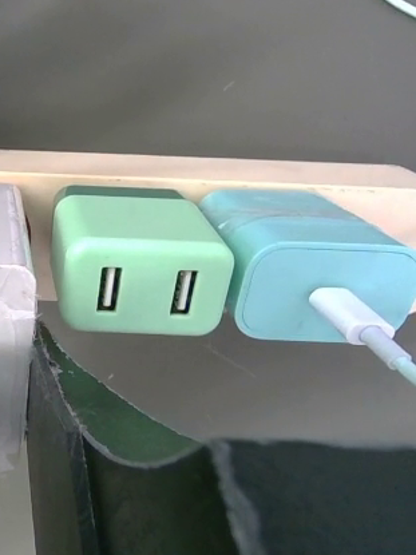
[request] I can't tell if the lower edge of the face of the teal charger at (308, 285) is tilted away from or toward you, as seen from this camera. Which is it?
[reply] Away
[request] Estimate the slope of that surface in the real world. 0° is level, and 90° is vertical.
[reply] 24°
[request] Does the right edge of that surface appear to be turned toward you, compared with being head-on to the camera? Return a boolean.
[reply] False
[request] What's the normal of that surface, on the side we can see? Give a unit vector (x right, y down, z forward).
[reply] (0.30, 0.41, -0.86)
